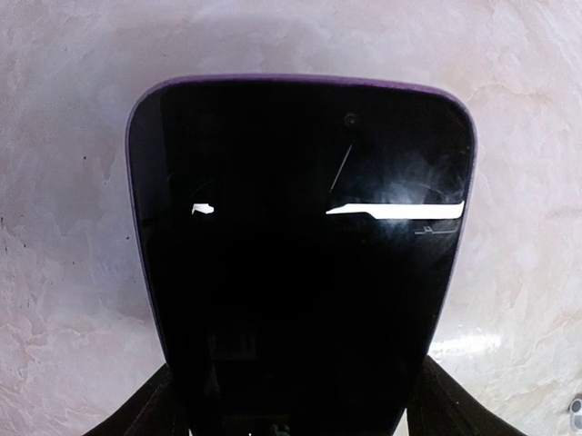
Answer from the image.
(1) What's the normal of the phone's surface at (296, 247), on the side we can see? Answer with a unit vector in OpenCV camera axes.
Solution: [0.06, 0.30, -0.95]
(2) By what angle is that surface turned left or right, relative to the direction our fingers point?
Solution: 4 degrees right.
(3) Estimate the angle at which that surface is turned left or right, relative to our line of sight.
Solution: 5 degrees right.
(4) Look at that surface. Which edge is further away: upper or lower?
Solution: The lower edge.
